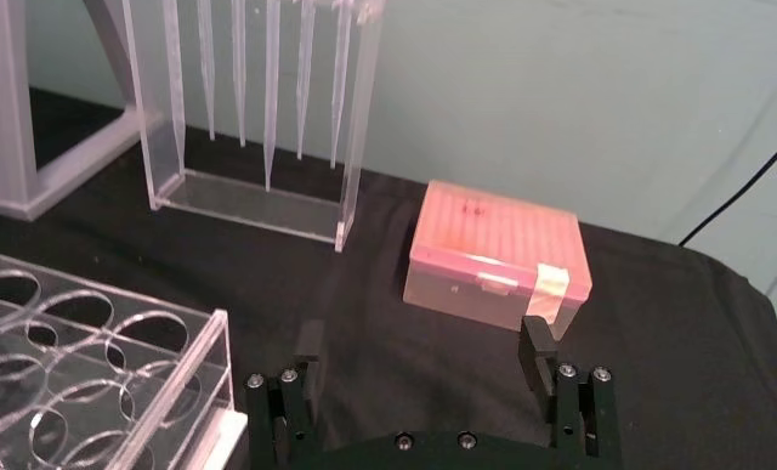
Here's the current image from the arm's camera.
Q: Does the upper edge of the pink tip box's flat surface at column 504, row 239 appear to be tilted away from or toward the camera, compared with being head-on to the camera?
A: Away.
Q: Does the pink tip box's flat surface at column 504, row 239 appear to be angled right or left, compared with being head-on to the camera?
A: Right.
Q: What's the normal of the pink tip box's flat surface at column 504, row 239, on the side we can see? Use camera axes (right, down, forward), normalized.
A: (0.15, -0.76, -0.63)
